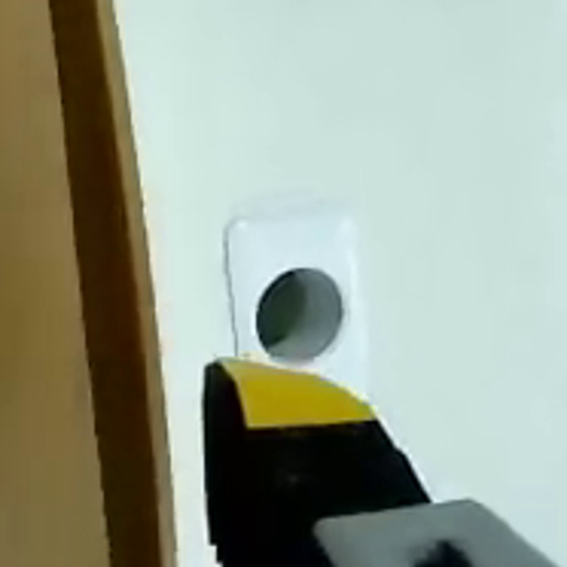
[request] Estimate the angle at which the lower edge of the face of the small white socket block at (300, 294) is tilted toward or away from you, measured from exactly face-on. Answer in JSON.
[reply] {"direction": "away", "degrees": 6}
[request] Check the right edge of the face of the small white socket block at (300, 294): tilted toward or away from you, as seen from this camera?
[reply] away
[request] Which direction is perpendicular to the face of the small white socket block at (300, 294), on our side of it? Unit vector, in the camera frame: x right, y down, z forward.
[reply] (0.41, 0.08, -0.91)
